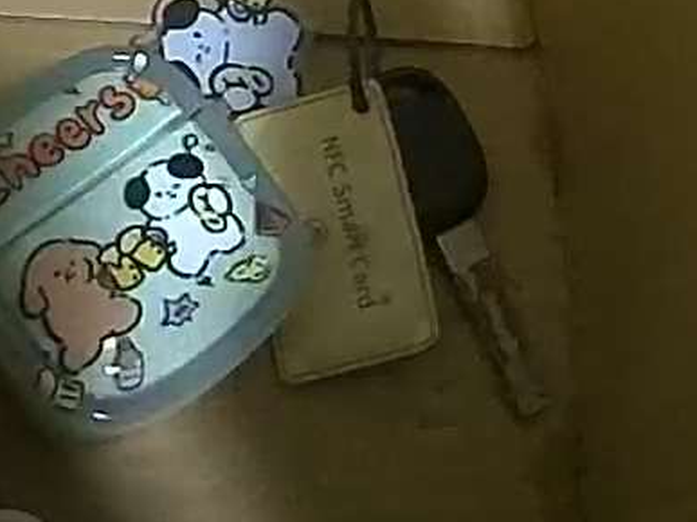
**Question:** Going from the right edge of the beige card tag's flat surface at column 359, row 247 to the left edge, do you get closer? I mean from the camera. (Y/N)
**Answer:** Y

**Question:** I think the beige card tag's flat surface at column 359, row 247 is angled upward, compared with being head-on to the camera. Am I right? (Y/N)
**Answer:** Y

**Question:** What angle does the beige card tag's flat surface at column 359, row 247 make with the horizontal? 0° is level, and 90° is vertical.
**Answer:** 5°.

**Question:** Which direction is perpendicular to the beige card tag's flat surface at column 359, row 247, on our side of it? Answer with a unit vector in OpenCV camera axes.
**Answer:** (0.31, -0.28, -0.91)

